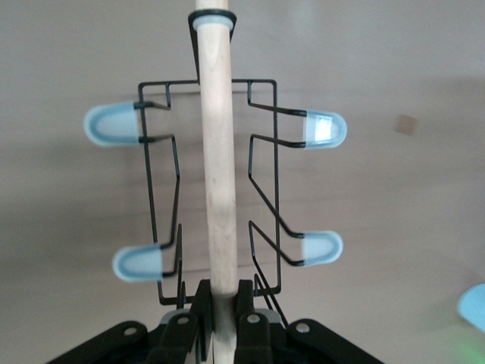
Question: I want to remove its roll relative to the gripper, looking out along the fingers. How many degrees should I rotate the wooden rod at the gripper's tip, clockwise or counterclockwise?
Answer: 0 degrees.

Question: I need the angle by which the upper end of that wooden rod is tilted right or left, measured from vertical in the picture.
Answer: Left by 2 degrees.

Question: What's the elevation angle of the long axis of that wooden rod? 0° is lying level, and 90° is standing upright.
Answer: 6 degrees.

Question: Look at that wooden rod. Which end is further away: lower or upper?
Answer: The lower end.

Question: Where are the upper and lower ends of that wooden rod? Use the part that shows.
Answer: <215, 23> and <226, 363>

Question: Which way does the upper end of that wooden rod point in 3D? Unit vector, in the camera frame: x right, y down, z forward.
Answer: x=-0.01, y=-0.98, z=-0.20

